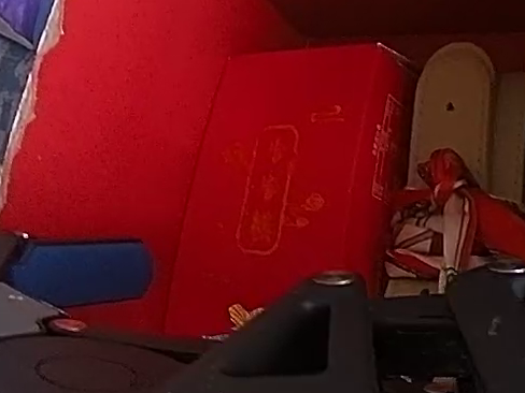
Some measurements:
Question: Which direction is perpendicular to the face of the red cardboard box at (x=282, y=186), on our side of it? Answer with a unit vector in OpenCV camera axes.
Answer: x=-0.63, y=-0.32, z=-0.71

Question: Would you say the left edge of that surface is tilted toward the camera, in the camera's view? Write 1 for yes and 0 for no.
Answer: 0

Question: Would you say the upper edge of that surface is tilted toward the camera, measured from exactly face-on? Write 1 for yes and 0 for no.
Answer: 0

